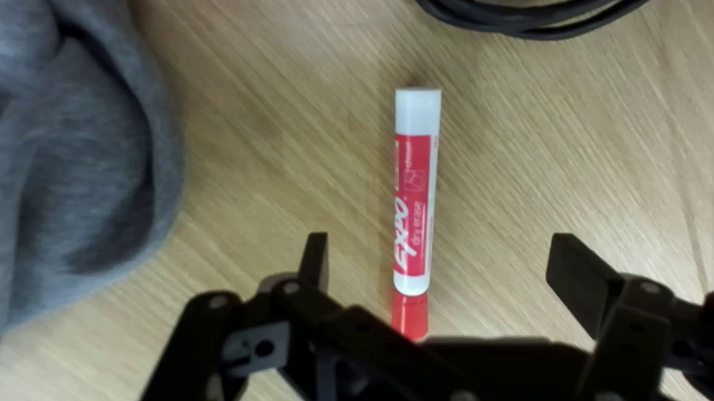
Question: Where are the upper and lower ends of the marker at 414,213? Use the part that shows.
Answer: 418,87 and 410,340

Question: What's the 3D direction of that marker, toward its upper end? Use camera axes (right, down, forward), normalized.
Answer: x=-0.02, y=-0.94, z=-0.34

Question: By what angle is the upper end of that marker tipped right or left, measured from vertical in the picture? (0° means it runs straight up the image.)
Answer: Right by 2 deg

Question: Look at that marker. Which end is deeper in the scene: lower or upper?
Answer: The lower end

